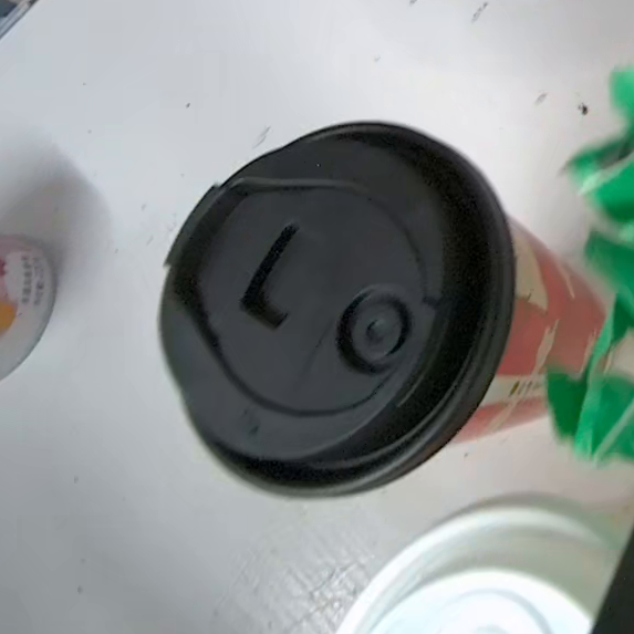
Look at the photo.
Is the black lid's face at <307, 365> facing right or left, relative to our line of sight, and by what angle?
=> 33 degrees left
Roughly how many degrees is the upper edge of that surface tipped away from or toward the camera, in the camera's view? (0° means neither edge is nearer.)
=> 4 degrees away
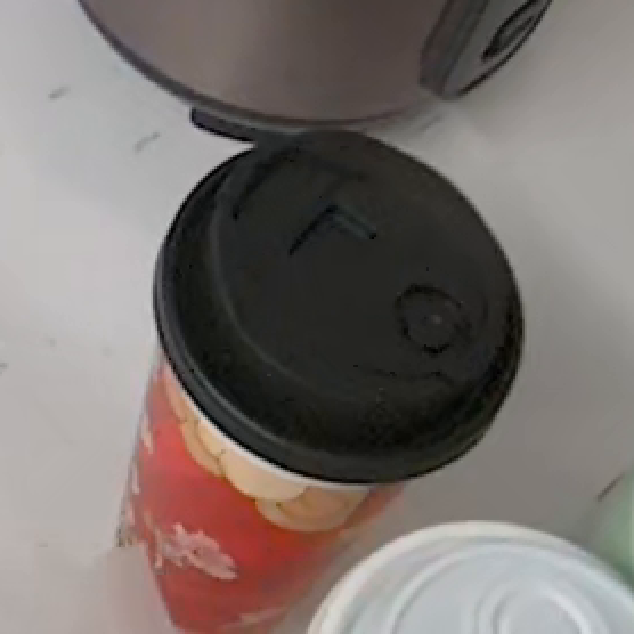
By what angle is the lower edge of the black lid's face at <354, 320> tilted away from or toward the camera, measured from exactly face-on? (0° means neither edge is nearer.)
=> 33 degrees toward
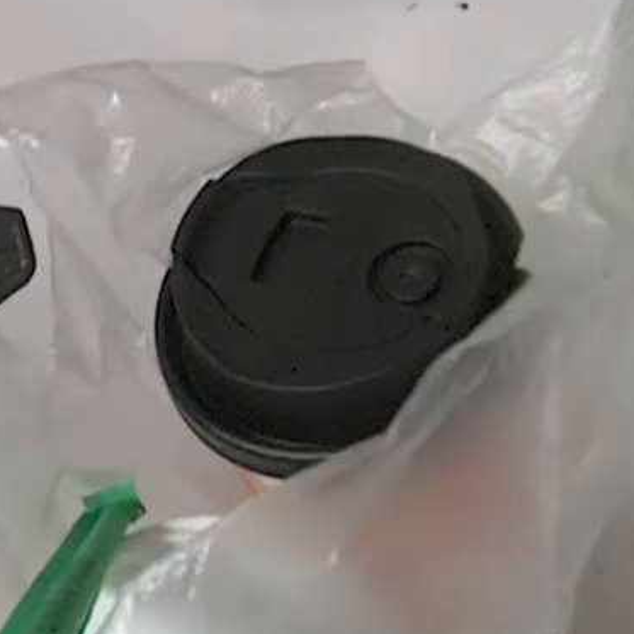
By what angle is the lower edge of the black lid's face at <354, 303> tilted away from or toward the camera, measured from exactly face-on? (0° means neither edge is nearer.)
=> 39 degrees toward
